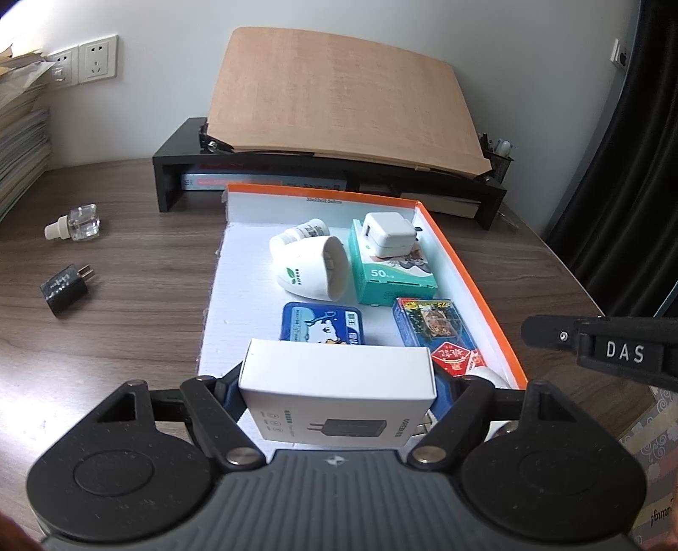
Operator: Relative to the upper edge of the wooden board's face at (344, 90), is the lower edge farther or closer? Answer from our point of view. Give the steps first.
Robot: Normal (right, down, forward): [0.25, -0.23, -0.94]
Result: closer
